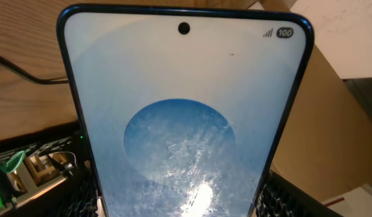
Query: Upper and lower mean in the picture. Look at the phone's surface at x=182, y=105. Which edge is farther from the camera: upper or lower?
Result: Lower
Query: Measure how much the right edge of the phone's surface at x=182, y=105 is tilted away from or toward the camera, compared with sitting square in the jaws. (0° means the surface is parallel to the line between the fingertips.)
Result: 1° toward
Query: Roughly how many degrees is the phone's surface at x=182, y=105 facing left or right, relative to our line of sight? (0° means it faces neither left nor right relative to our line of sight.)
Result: 1° left
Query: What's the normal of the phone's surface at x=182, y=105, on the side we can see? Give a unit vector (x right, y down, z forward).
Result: [0.00, 0.42, -0.91]
